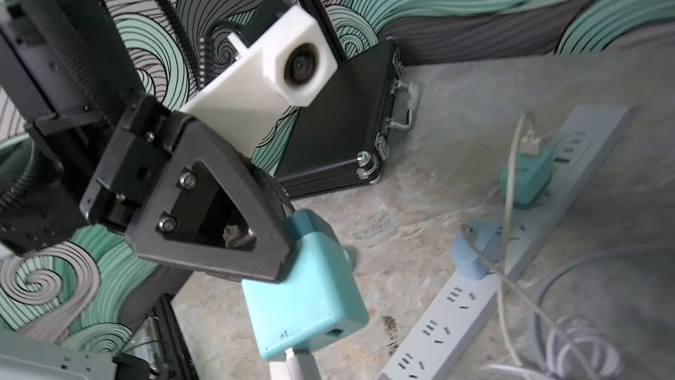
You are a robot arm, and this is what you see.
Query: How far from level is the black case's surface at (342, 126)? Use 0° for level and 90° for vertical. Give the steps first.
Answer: Normal (right, down, forward): [-0.44, -0.63, -0.64]
Up: [-0.44, -0.63, -0.64]
Result: 0 deg
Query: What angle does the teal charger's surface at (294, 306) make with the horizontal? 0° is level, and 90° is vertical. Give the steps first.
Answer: Normal (right, down, forward): [-0.30, -0.32, -0.90]
Up: [-0.44, -0.63, -0.64]
Result: 25 deg
